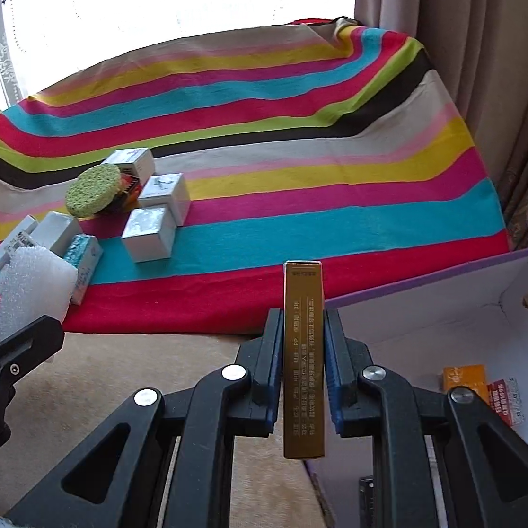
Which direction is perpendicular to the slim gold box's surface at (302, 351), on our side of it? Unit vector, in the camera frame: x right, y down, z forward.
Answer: (-0.03, -0.39, -0.92)
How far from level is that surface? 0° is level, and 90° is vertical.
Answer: 17°
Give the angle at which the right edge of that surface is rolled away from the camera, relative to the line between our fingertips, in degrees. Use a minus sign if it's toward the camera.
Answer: 4
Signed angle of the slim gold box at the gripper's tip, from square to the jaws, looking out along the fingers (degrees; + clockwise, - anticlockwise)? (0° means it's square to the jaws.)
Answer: -2
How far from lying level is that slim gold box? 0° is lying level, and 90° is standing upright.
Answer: 17°
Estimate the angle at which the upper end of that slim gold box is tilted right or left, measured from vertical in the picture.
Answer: 2° left
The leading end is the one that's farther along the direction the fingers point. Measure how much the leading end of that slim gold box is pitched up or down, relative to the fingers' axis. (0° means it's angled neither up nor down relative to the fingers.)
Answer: 48° up
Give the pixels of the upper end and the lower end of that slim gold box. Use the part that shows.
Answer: (300, 261) and (306, 460)
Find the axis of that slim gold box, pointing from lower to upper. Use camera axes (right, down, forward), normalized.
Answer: (0.02, -0.92, 0.38)
